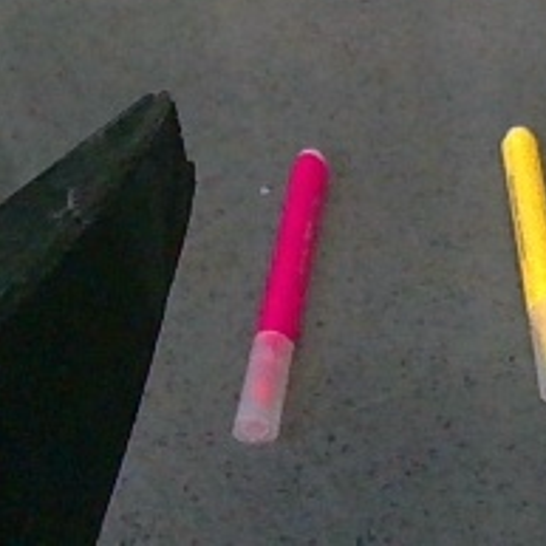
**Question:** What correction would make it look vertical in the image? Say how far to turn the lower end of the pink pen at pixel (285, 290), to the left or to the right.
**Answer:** turn it 12° to the right

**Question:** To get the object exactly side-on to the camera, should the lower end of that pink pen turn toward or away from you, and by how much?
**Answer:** turn it 39° away from me

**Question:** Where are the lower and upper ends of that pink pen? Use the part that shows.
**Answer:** (253, 441) and (315, 151)

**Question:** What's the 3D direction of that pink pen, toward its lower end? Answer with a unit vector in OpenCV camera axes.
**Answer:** [-0.15, 0.76, -0.63]

